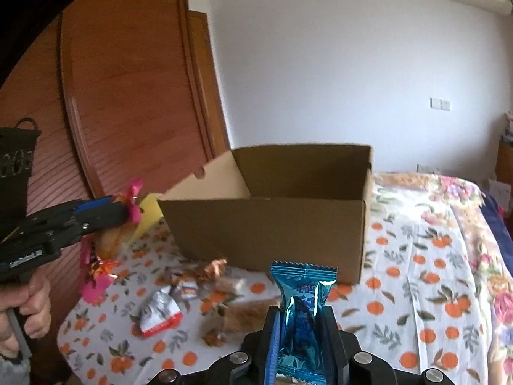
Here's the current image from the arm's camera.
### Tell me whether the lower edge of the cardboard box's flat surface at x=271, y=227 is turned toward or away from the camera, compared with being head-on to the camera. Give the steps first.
Normal (right, down, forward): [-0.42, 0.48, -0.77]
Result: Away

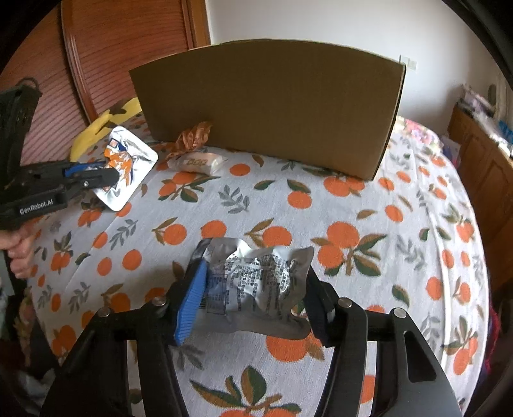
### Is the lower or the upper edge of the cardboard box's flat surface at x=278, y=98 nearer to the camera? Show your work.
Normal (right, down, forward): [-0.39, 0.74, -0.55]
Result: Upper

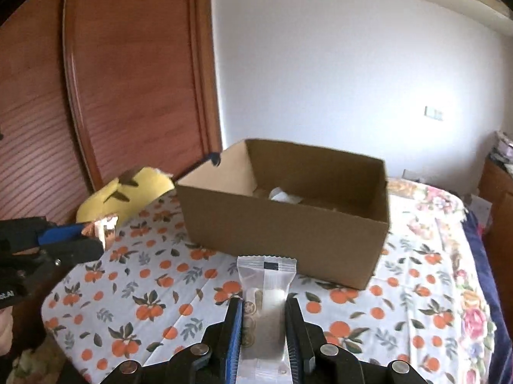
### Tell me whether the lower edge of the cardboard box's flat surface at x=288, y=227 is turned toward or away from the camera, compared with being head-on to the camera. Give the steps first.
Normal (right, down, forward): [-0.41, 0.49, -0.77]
Result: Away

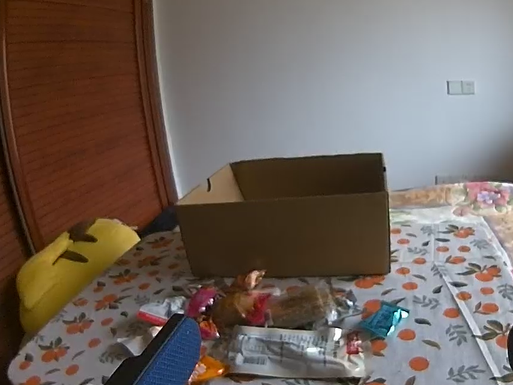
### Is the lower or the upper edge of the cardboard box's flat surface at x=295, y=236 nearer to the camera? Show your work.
Normal (right, down, forward): [-0.27, 0.36, -0.89]
Result: Upper

